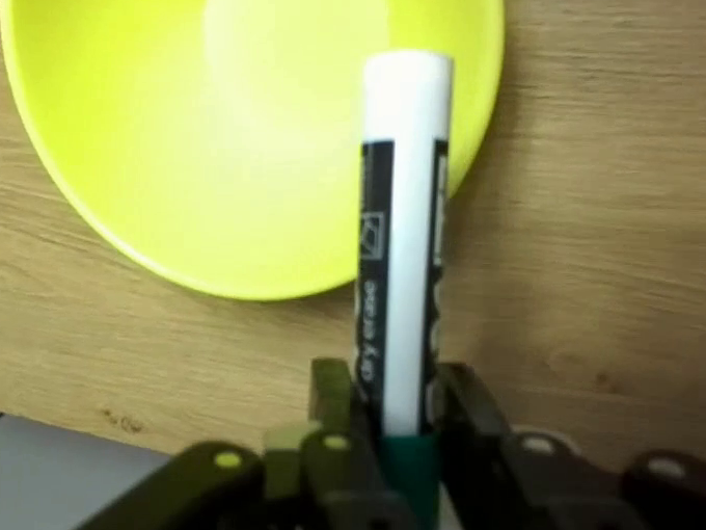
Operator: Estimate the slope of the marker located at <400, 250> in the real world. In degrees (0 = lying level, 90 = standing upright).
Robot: 18°
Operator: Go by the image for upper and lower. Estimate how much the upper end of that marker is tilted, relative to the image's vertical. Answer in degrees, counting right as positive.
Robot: 3
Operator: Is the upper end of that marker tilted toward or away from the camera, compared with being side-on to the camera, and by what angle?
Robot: toward by 1°
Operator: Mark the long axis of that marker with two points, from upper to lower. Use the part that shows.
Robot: <412, 50> and <390, 437>
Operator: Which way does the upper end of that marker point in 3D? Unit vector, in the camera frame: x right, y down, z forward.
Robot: x=0.04, y=-1.00, z=-0.04
